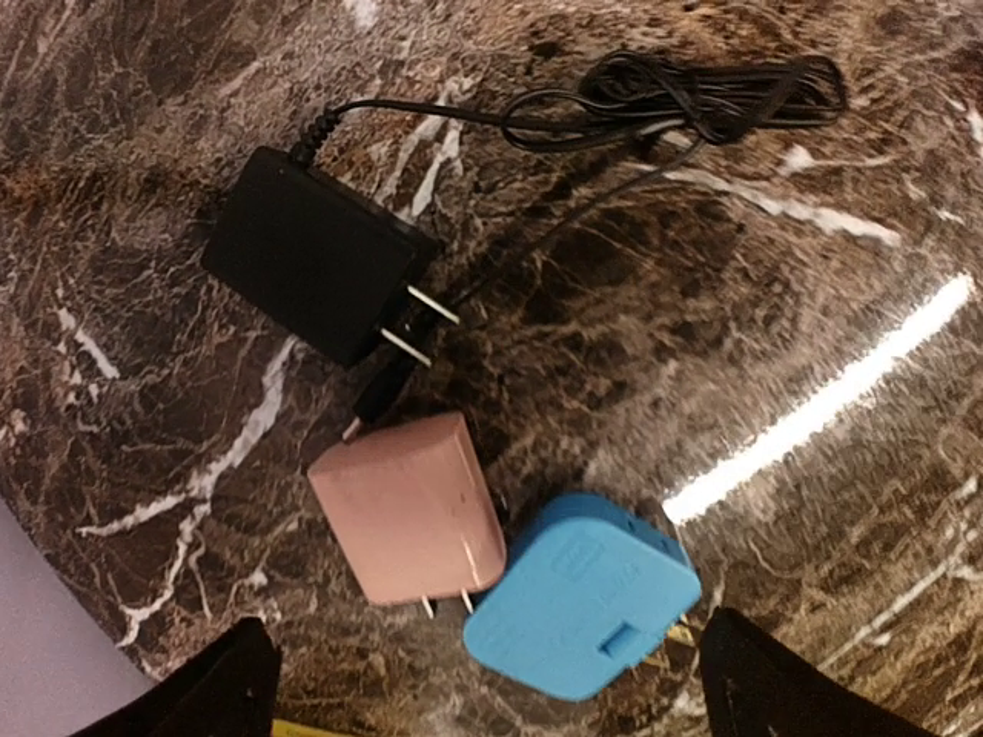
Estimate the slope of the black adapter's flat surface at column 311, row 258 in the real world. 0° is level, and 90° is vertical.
0 deg
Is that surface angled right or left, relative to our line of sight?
left
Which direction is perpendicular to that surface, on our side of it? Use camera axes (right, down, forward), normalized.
x=-0.09, y=0.24, z=-0.97
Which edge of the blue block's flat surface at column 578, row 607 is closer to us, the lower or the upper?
upper
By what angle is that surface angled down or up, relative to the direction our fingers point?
9 deg up
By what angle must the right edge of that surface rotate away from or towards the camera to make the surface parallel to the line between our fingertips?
turn it 6 deg away from the camera
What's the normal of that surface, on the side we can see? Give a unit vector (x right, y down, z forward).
x=-0.08, y=0.26, z=-0.96
